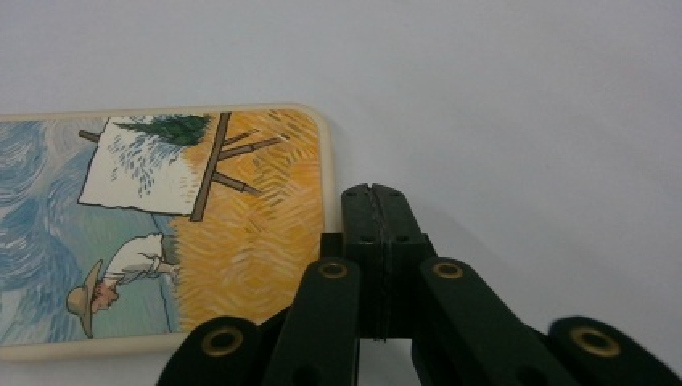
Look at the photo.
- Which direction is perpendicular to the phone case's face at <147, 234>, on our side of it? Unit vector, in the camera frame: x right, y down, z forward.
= [0.05, -0.42, -0.90]
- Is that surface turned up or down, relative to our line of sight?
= Up.
